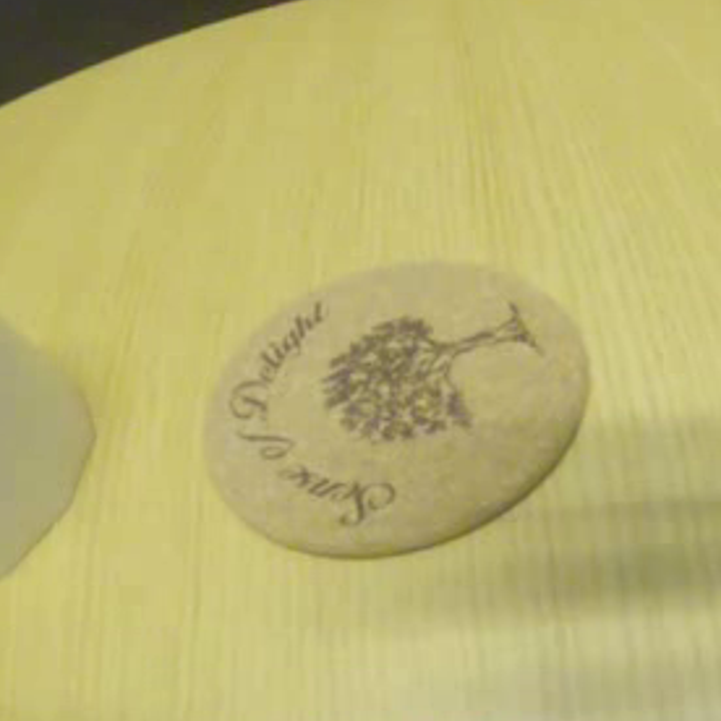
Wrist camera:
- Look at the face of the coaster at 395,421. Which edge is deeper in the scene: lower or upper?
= Upper
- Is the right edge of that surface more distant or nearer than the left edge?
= Nearer
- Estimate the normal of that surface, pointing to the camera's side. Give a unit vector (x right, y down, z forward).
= [-0.28, -0.64, -0.72]
